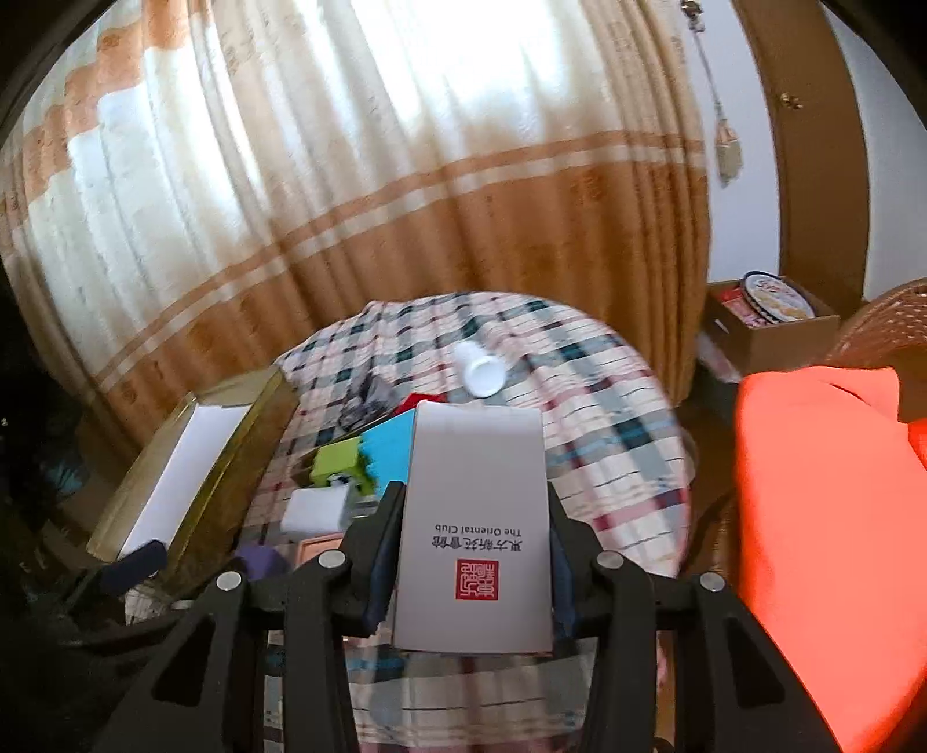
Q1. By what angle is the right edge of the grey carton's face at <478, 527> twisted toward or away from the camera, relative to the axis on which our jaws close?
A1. 4° away from the camera

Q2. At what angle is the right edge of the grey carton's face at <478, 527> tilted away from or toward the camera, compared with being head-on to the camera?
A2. 6° away from the camera

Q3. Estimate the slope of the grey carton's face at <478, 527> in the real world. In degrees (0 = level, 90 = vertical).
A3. 25°

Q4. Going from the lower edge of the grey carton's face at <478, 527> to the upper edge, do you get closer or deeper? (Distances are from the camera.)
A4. Deeper

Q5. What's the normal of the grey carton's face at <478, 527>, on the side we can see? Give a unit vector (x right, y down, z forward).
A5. (0.06, -0.64, -0.76)

